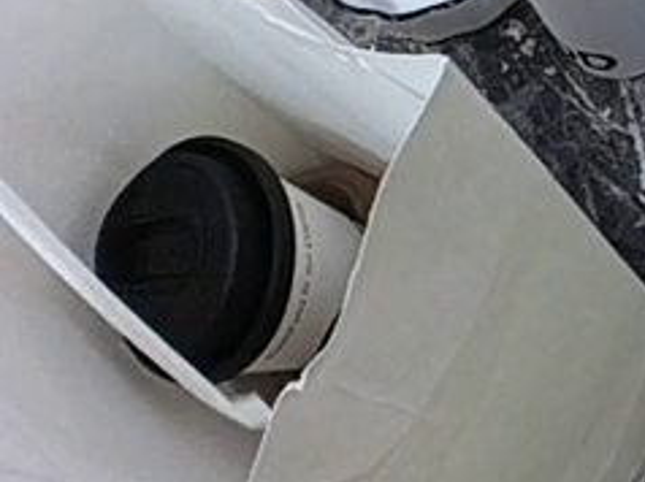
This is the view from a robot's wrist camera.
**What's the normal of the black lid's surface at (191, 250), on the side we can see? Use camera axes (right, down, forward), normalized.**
[-0.62, -0.16, -0.77]

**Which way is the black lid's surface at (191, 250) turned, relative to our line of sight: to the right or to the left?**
Left

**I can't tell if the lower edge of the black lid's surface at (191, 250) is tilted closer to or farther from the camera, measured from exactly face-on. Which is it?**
Closer

